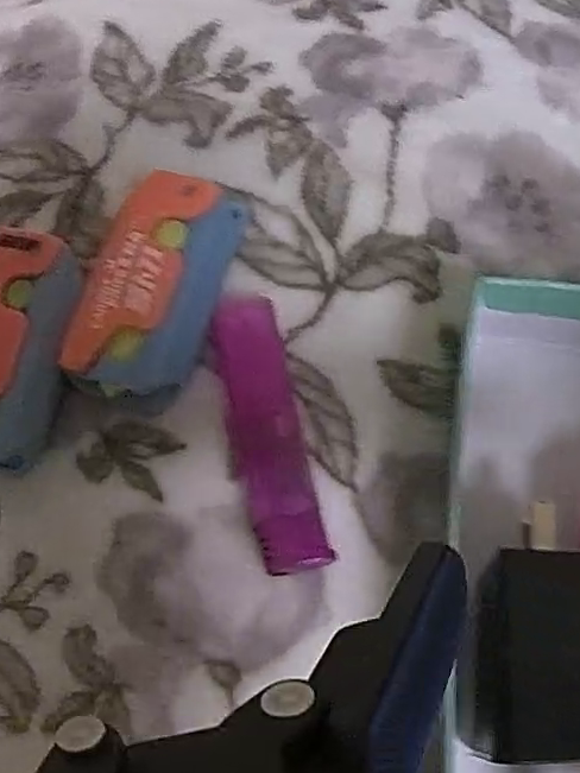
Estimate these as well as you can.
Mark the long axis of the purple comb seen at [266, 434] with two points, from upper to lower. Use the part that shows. [239, 293] and [303, 573]
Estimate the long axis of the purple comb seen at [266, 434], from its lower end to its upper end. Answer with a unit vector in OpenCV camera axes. (-0.21, -0.90, 0.39)
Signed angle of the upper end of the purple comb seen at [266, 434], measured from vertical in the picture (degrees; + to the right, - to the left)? -13
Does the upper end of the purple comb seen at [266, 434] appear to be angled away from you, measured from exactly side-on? Yes
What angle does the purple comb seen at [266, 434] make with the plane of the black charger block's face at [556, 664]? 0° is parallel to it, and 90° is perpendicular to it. 4 degrees
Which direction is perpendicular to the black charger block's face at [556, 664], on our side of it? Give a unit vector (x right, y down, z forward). (-0.08, -0.44, -0.89)
